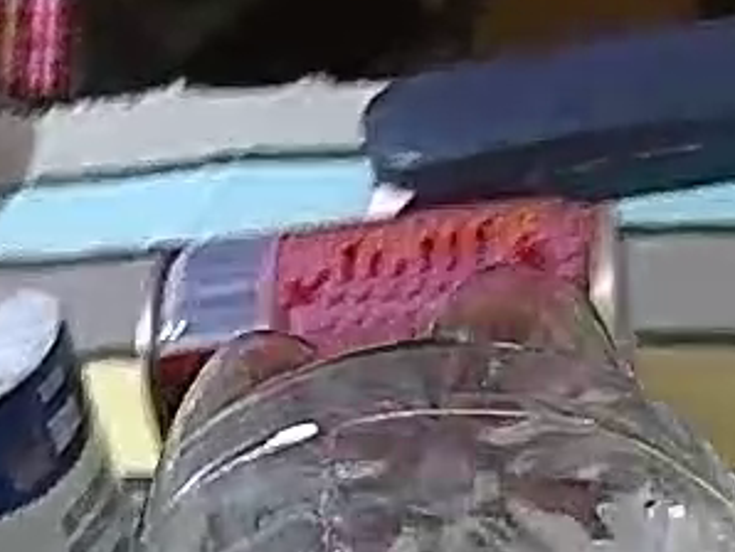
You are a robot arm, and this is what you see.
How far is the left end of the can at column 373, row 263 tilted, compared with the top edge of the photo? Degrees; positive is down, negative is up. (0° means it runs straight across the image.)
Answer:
11
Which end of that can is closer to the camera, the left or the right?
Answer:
right
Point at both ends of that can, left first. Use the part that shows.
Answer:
column 130, row 316 and column 618, row 219
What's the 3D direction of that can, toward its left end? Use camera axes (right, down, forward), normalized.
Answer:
x=-0.97, y=0.19, z=0.16
